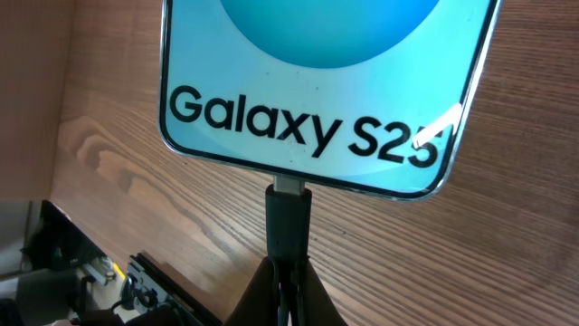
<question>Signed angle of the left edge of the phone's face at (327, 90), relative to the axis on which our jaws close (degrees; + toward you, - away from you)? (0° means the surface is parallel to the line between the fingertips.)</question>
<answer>-10</answer>
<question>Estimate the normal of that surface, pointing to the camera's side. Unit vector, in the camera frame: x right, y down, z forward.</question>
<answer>(-0.17, 0.16, -0.97)</answer>
